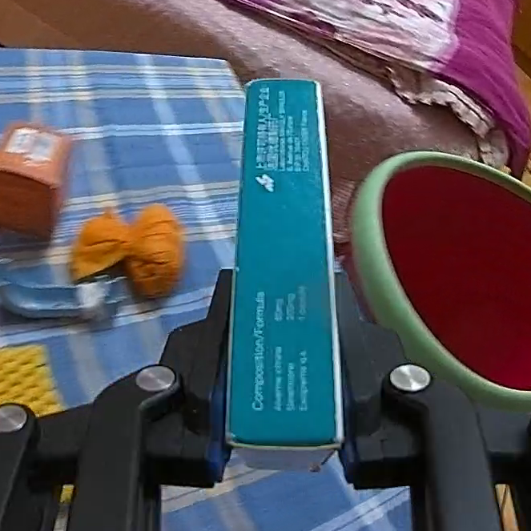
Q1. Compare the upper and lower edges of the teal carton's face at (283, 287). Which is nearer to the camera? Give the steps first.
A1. Normal (right, down, forward): [-0.08, -0.47, -0.88]
Result: The lower edge

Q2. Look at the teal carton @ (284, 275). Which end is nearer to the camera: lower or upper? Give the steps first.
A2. Ends: lower (283, 469); upper (286, 80)
Axis, upper to lower (right, down, forward): [-0.03, 0.88, -0.47]
Result: The lower end

